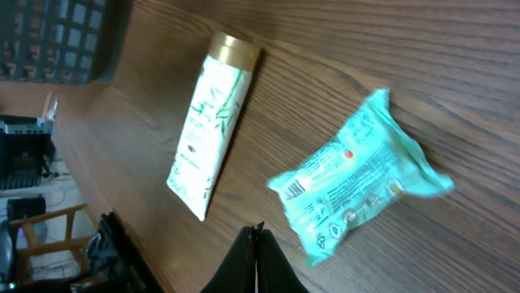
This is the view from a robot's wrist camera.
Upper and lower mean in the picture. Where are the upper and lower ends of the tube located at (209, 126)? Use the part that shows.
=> (238, 37) and (180, 215)
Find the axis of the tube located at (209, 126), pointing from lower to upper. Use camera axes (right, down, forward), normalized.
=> x=0.37, y=-0.82, z=-0.45
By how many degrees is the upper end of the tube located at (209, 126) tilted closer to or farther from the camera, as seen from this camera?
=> closer by 30 degrees
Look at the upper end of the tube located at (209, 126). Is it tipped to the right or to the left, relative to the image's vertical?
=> right
